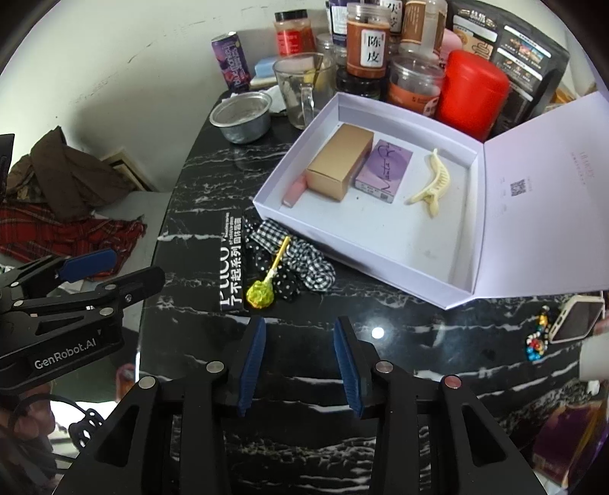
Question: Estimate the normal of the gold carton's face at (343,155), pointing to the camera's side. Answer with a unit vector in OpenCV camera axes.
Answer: (-0.11, -0.40, -0.91)

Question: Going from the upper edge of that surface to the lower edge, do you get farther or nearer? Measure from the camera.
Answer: Nearer.

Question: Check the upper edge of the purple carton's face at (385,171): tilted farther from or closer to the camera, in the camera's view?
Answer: Farther.

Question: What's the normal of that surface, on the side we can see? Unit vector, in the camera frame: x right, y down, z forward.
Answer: (-0.09, -0.38, -0.92)

